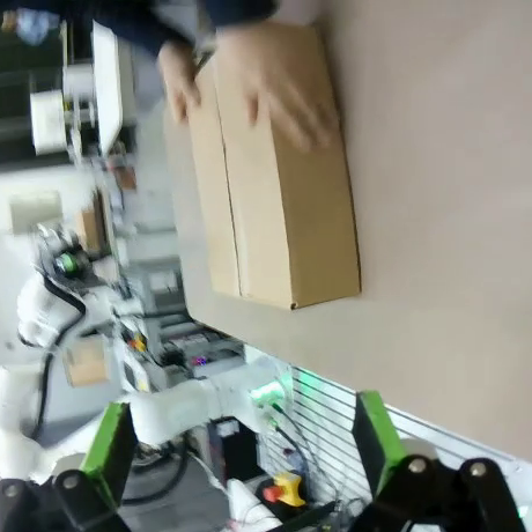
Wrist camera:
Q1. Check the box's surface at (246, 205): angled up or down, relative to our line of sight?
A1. Down

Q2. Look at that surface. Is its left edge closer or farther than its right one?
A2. Farther

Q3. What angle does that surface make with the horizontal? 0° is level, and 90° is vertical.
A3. 1 deg

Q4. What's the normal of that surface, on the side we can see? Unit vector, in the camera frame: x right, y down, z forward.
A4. x=-0.86, y=0.16, z=-0.48

